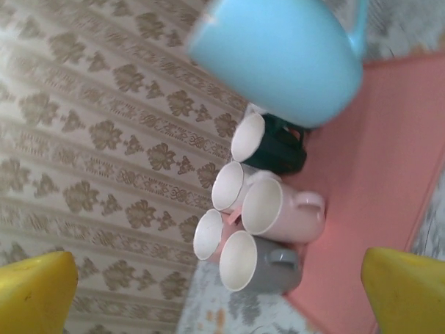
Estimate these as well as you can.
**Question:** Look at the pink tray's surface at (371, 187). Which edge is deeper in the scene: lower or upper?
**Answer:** Upper

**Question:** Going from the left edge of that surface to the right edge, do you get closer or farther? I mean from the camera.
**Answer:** Closer

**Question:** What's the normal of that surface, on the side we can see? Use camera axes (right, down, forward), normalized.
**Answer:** [-0.81, -0.34, -0.47]

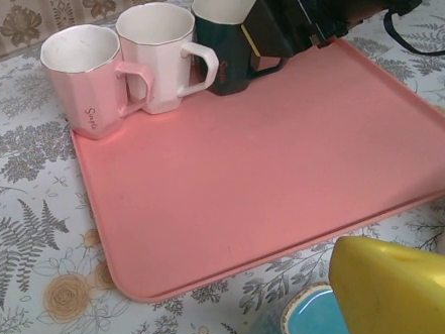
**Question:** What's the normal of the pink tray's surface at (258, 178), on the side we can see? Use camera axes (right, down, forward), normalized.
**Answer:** [0.06, -0.61, -0.79]

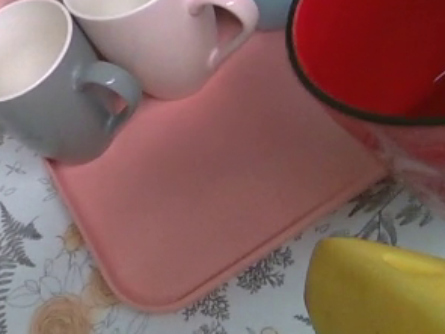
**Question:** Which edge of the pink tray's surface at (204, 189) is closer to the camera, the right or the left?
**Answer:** Right

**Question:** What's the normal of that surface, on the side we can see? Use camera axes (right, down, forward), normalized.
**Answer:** [-0.25, -0.46, -0.85]

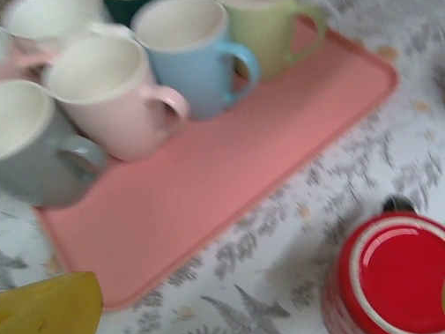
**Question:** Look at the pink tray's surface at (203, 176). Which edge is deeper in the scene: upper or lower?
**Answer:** Upper

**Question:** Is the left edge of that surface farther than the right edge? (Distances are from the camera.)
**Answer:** Yes

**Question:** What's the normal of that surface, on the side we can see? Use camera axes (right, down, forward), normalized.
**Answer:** [-0.16, -0.53, -0.83]

